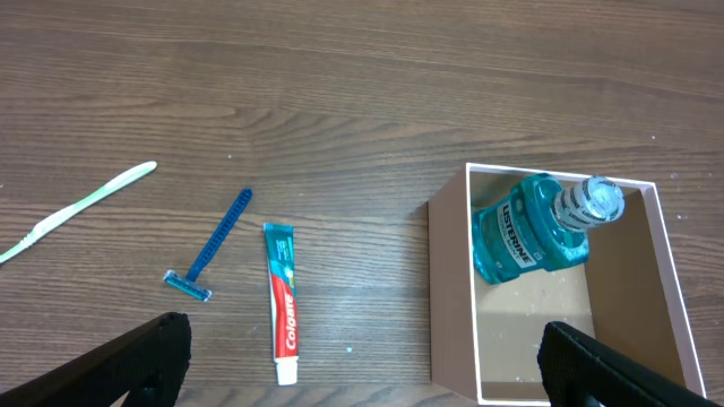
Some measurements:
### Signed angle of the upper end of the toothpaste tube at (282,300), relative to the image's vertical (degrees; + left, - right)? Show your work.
Ends: upper (278,222); lower (288,384)
Result: 3

